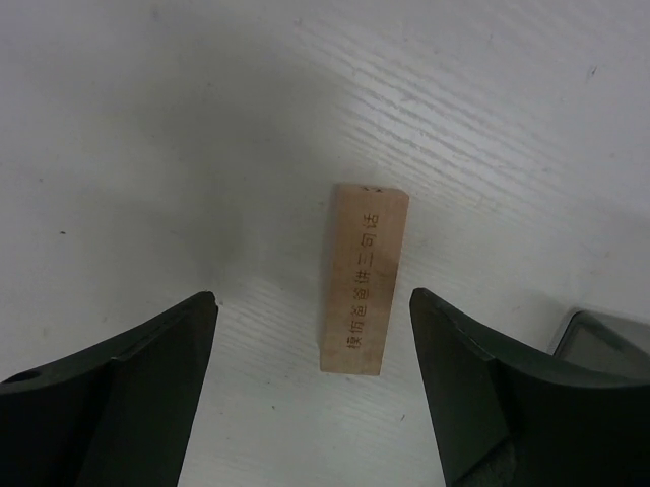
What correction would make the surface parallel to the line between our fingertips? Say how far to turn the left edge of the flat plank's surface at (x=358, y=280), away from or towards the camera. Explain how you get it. Normal (right, down, forward): (-0.03, 0.31, -0.95)
Line between the fingertips: (1.00, -0.01, -0.01)
Result: Turn it towards the camera by 1 deg.
